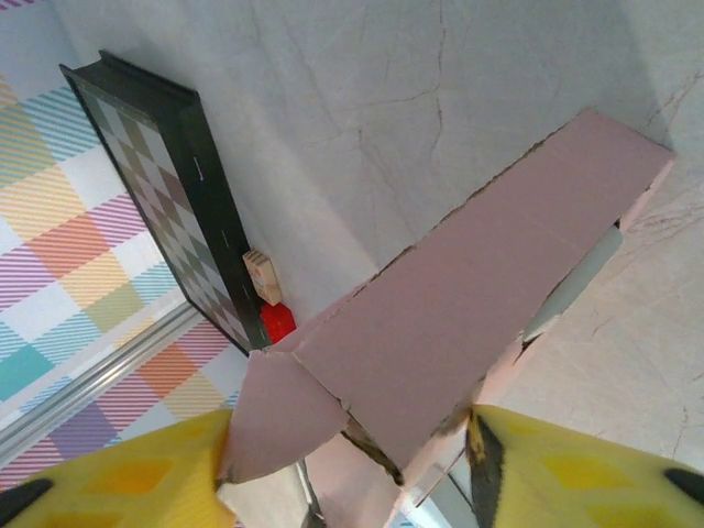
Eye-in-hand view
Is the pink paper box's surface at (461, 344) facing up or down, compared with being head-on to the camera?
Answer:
Up
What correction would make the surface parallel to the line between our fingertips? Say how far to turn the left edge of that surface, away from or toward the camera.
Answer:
Turn it 1° away from the camera
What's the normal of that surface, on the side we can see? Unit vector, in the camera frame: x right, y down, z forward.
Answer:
x=0.01, y=-0.59, z=-0.81
